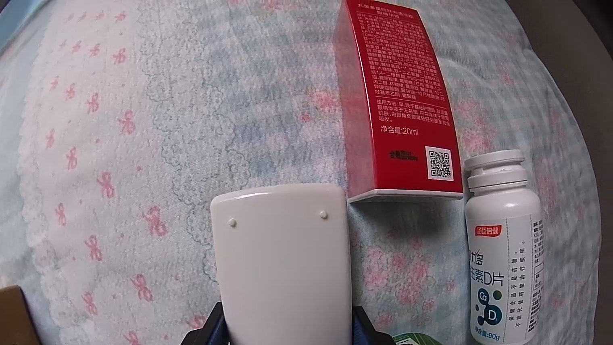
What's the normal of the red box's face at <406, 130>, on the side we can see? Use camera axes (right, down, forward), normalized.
[0.06, -0.21, -0.98]
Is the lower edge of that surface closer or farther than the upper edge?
closer
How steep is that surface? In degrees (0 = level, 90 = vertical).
4 degrees
